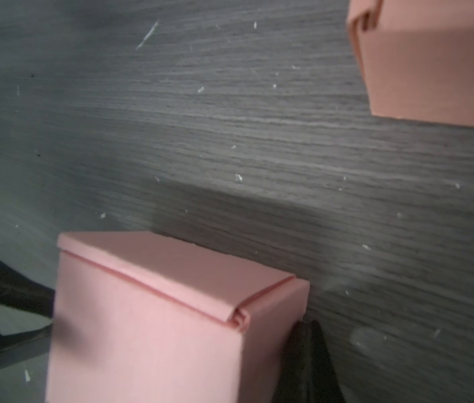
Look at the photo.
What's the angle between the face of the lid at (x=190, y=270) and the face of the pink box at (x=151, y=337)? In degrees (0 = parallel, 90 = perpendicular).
88°

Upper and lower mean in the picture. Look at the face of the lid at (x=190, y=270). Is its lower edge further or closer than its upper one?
closer

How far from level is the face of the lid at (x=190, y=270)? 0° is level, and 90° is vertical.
89°

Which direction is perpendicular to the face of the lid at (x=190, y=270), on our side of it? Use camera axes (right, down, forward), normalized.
x=0.13, y=-0.99, z=-0.05

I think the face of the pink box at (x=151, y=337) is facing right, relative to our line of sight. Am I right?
no

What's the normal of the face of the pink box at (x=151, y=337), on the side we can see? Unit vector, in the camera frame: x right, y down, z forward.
x=-0.63, y=-0.01, z=-0.78

